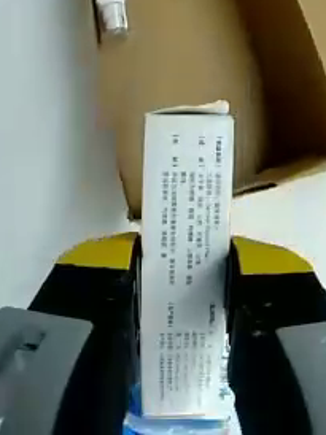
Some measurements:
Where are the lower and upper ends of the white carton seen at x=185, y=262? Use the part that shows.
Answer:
x=181, y=418 and x=189, y=101
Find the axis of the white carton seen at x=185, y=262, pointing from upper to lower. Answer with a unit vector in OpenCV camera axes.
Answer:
x=-0.03, y=0.99, z=0.12
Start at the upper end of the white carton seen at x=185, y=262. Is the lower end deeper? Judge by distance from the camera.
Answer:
yes
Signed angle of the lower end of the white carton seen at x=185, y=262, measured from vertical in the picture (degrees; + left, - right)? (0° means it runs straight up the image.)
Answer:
2
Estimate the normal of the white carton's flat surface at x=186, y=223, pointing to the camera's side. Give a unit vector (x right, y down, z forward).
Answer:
x=0.00, y=0.10, z=-0.99
